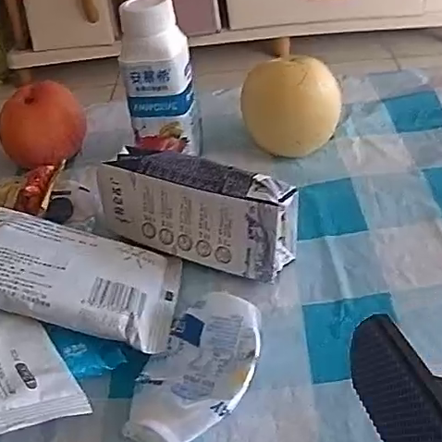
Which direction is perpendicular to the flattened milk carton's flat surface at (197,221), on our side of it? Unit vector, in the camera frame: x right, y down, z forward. (-0.48, 0.41, -0.77)
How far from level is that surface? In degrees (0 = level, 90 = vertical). 75°
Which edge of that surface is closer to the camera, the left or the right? Right
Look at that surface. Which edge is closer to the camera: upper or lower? Upper
